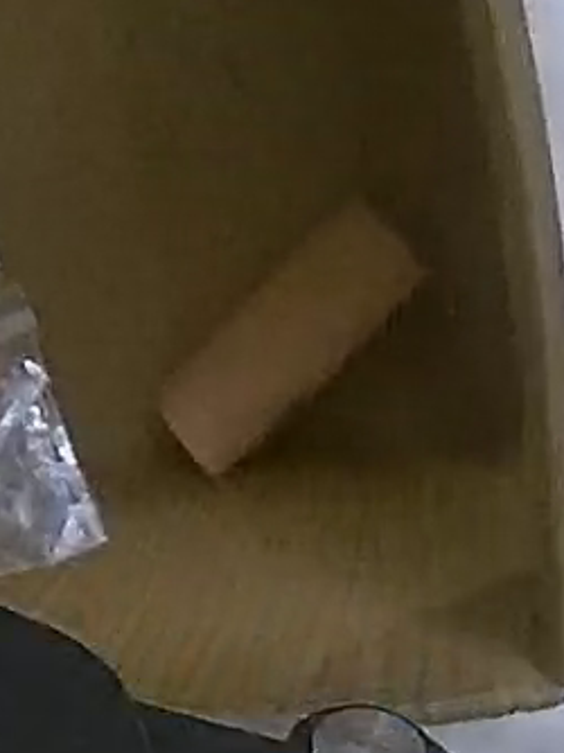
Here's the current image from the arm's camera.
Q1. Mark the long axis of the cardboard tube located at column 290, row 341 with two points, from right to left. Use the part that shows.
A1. column 397, row 230 and column 179, row 448

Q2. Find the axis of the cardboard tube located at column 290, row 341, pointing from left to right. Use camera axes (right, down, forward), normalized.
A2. [0.71, -0.68, -0.17]

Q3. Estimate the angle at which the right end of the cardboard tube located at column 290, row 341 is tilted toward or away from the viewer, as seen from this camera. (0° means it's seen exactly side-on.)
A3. toward by 9 deg

